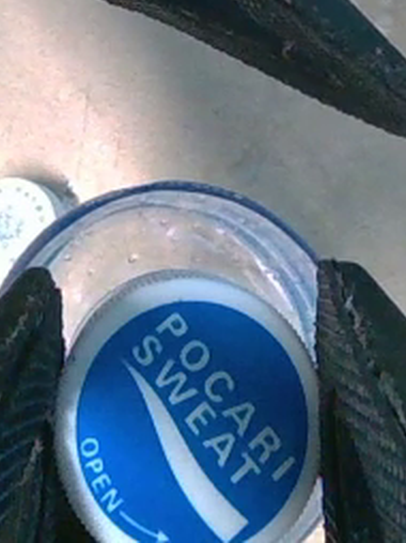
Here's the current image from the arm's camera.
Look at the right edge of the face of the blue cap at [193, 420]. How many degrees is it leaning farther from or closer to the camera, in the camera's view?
farther by 6°
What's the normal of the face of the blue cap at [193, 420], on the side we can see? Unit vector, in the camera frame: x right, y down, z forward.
[0.11, -0.05, -0.99]
